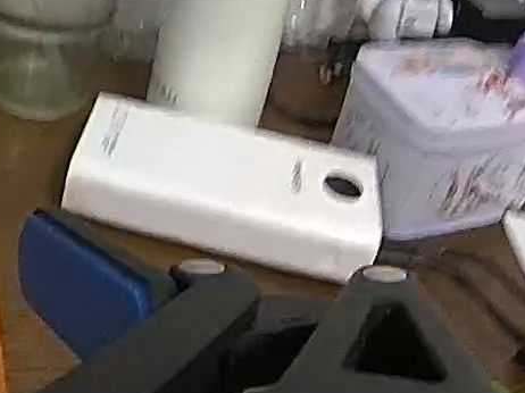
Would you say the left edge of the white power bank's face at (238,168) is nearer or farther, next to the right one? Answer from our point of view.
Nearer.
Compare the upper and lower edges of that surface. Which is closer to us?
The lower edge.
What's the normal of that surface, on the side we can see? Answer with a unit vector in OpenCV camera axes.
[0.26, -0.74, -0.62]
